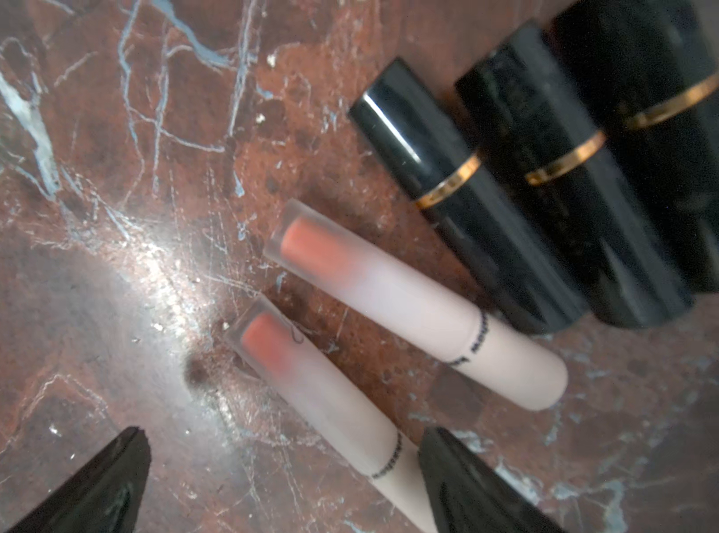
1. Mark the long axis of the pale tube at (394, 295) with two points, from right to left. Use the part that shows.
(559, 398) and (277, 222)
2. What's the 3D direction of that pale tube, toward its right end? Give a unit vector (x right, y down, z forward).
x=0.84, y=0.50, z=0.18
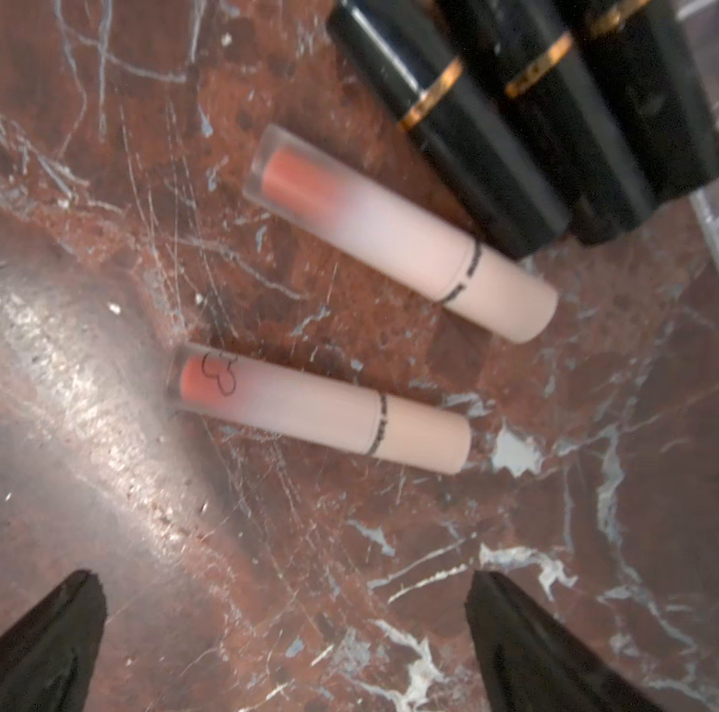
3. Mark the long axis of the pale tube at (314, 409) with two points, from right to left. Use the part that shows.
(468, 453) and (171, 368)
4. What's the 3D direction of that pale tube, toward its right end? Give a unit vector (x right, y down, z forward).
x=0.93, y=0.27, z=0.26
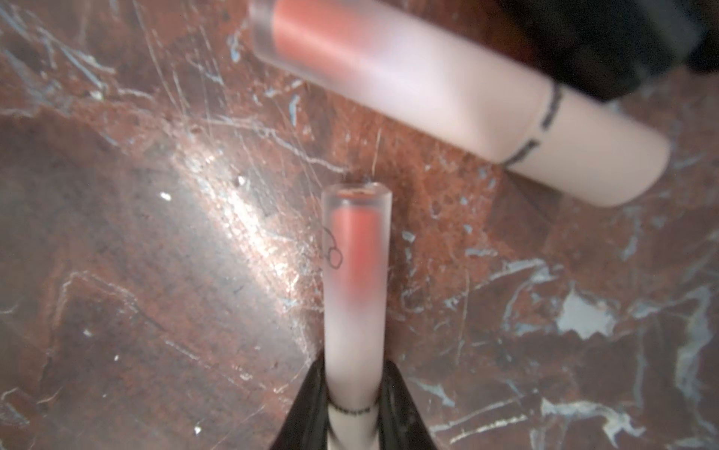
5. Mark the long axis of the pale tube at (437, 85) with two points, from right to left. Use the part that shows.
(658, 178) and (250, 7)
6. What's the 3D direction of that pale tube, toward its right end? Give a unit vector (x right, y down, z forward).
x=0.93, y=0.36, z=0.04
